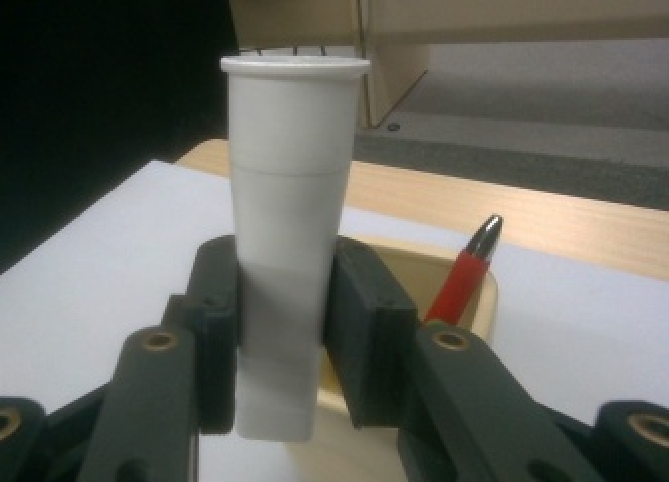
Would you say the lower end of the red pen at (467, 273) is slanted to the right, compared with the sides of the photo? No
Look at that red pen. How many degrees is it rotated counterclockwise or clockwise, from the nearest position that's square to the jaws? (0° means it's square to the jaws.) Clockwise by 24 degrees
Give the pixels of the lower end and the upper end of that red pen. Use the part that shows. (438, 329) and (498, 214)
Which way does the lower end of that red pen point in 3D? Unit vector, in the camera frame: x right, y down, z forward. [-0.42, 0.91, 0.03]
